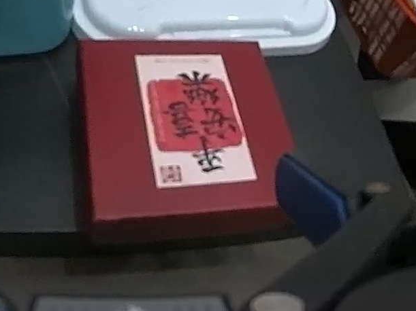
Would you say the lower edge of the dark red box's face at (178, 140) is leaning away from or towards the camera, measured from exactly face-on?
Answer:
towards
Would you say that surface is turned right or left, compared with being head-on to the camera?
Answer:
right
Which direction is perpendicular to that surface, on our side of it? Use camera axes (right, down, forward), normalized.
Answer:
(0.26, -0.48, -0.84)
